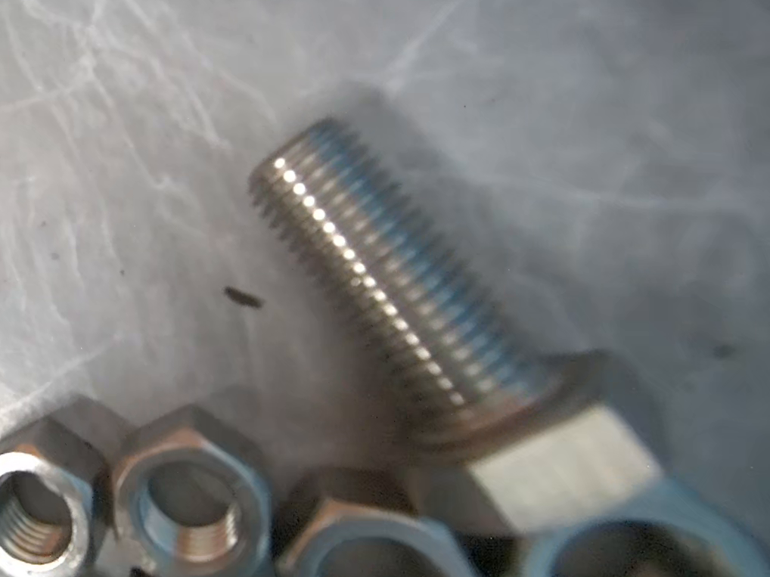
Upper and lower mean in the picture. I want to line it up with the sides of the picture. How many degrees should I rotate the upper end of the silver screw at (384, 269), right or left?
Turn it right by 39 degrees
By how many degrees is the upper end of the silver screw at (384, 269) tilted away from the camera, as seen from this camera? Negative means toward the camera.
-3
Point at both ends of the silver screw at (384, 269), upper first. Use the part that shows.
(283, 145) and (505, 419)
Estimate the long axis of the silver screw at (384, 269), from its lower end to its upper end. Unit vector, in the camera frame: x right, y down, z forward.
(-0.58, -0.81, -0.08)
